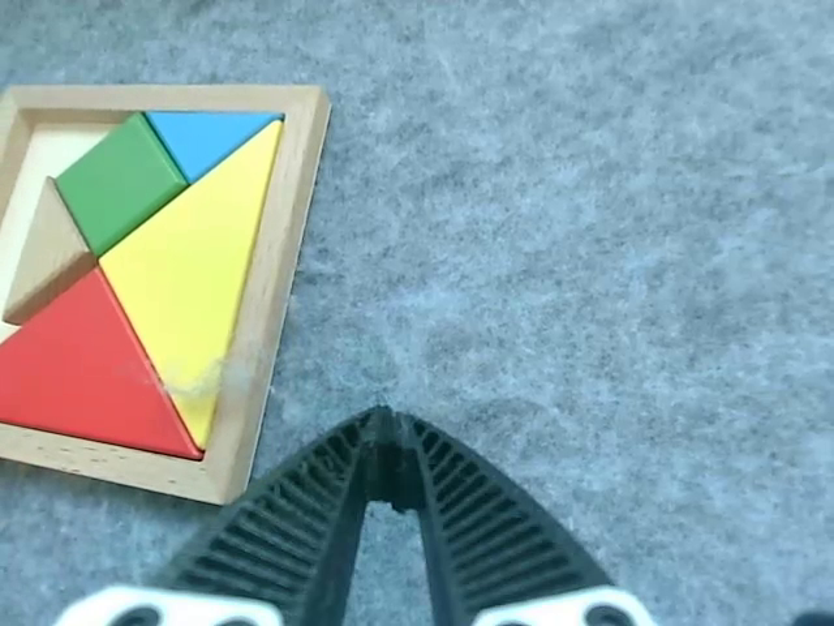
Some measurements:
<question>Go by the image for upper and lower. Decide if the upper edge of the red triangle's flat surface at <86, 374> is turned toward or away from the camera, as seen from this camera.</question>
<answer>away</answer>
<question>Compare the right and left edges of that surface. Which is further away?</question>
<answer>left</answer>
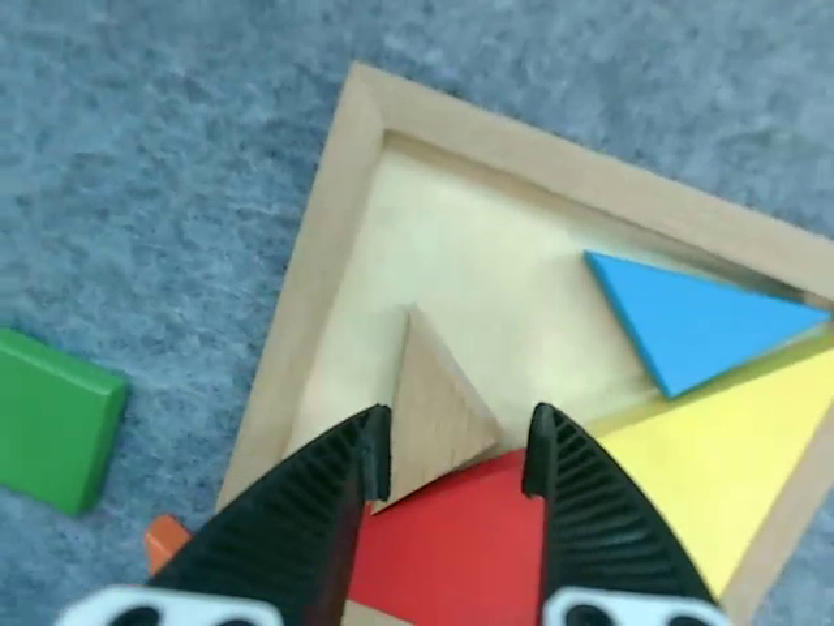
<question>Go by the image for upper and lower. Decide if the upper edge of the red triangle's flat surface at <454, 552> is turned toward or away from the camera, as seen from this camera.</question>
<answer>toward</answer>
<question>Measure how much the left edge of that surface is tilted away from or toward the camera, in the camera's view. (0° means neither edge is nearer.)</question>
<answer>7 degrees away</answer>
